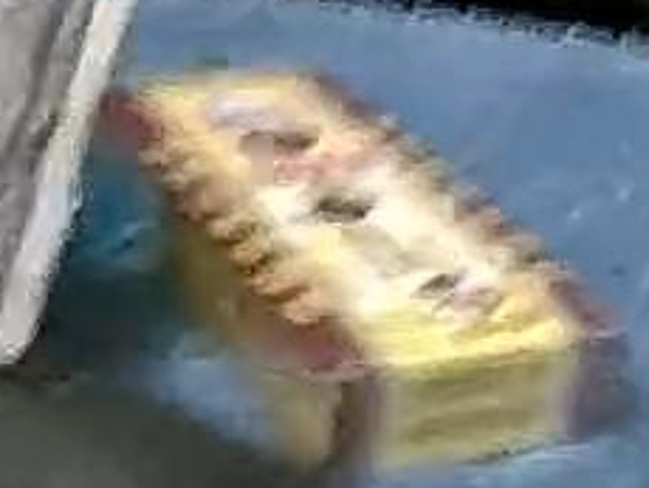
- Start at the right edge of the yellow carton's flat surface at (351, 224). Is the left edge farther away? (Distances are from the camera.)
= No
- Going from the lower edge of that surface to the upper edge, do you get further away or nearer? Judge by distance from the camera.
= Further away
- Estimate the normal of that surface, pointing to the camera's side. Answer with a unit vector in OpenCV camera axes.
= (0.09, -0.88, -0.46)
